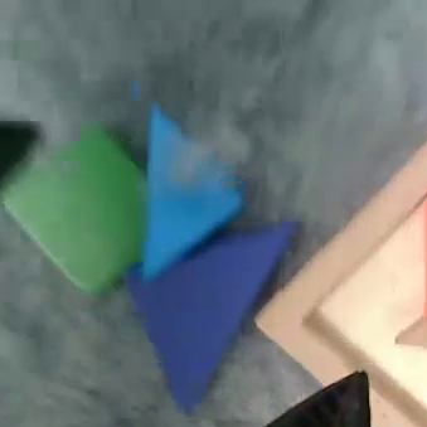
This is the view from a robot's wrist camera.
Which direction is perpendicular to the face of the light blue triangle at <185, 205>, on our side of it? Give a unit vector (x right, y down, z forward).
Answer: (0.00, -0.14, -0.99)
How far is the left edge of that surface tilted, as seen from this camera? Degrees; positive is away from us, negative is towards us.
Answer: 3
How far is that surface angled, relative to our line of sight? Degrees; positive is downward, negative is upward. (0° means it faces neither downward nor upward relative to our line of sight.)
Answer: -9
